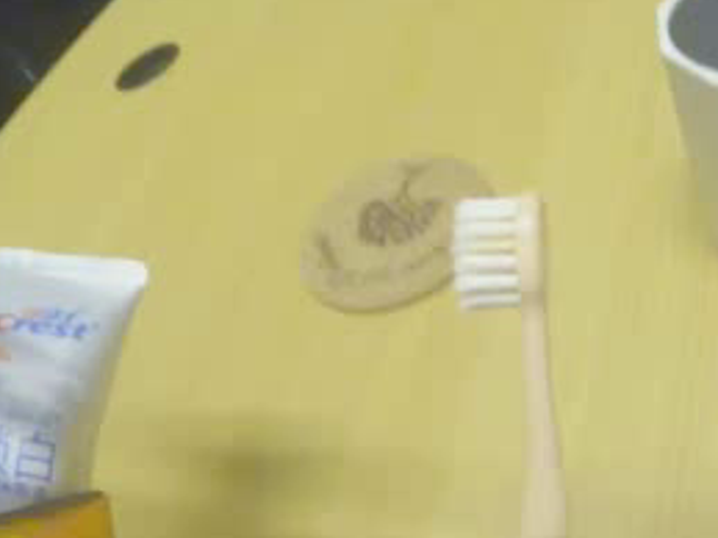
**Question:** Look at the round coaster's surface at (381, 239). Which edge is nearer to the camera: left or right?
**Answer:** the right edge

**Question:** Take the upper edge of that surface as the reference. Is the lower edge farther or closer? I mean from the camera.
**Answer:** closer

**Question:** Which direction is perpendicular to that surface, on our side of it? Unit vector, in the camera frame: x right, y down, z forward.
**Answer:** [-0.42, -0.64, -0.65]

